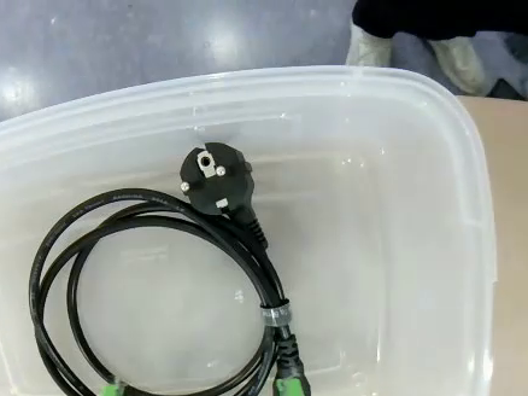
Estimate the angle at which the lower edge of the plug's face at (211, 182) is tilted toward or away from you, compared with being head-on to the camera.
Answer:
8 degrees away
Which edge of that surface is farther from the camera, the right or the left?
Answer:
Left
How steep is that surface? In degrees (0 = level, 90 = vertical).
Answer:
15 degrees
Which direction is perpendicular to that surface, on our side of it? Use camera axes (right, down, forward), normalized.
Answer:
(-0.15, 0.16, -0.98)
